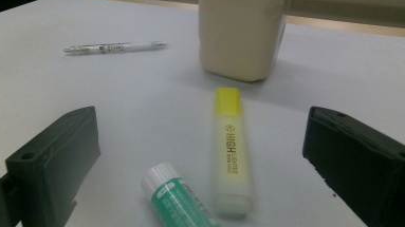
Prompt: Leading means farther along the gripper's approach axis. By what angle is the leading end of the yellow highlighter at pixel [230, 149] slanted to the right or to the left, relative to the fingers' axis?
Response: 6° to the right

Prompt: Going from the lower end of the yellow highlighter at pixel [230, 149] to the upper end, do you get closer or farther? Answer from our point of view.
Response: farther

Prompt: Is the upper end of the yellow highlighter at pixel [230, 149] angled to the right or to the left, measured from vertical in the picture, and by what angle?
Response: 5° to the left

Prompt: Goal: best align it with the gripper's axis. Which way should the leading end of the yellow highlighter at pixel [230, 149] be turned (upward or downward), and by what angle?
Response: turn it 22° downward

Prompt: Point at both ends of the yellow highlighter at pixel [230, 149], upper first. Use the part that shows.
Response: [225, 87] and [235, 217]

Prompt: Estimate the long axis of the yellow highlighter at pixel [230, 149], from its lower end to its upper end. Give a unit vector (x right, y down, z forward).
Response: (0.03, -0.67, 0.74)

